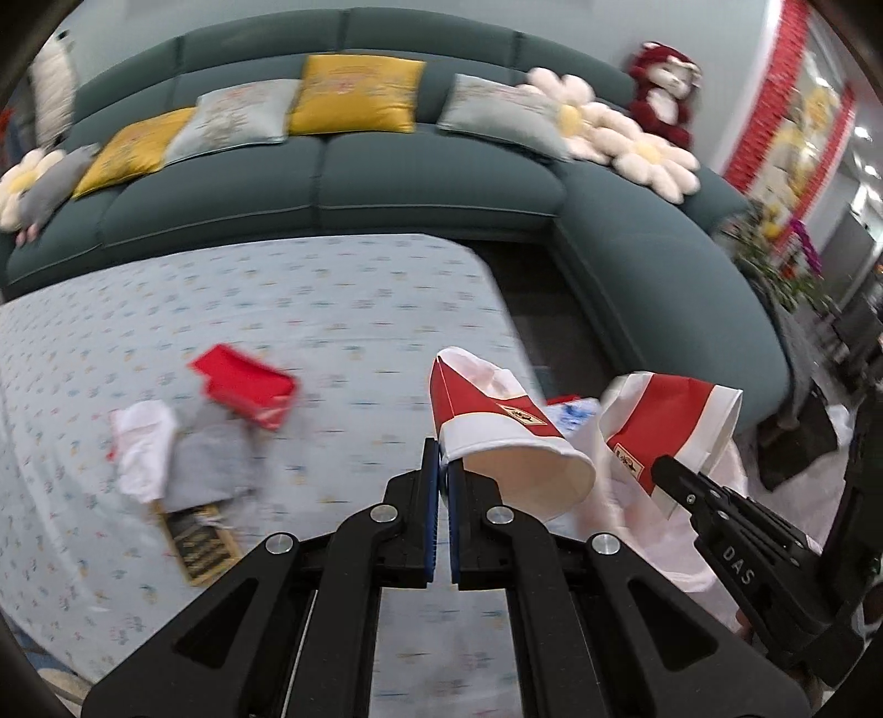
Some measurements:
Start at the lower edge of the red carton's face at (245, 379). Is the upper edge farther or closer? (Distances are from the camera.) farther
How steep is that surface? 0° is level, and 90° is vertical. 6 degrees
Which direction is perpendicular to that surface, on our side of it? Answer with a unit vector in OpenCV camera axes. (0.27, -0.61, -0.74)
